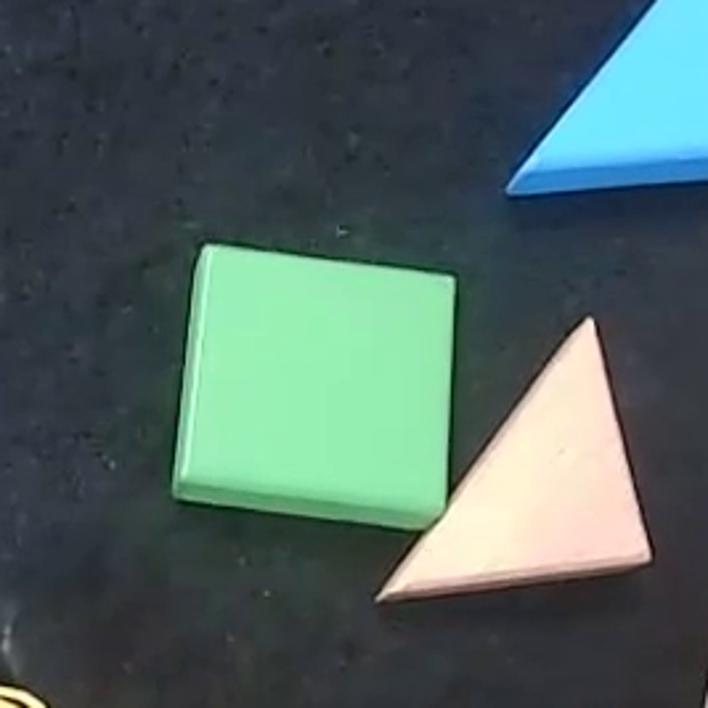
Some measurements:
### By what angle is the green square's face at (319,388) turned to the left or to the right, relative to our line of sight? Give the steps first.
Normal (right, down, forward): x=0.26, y=-0.37, z=-0.89
Result: Right by 14°

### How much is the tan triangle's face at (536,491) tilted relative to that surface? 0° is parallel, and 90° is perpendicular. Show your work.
Normal (right, down, forward): x=0.20, y=-0.38, z=-0.90
Other normal: x=0.26, y=-0.37, z=-0.89
Result: 4°

